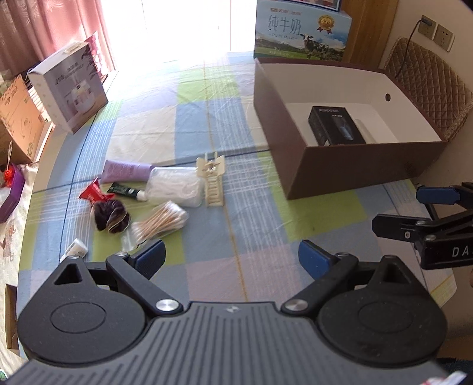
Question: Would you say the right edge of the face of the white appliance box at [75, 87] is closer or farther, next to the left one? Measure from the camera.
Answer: farther

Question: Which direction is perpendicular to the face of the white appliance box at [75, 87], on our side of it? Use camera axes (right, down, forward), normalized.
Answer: x=0.90, y=0.39, z=-0.19

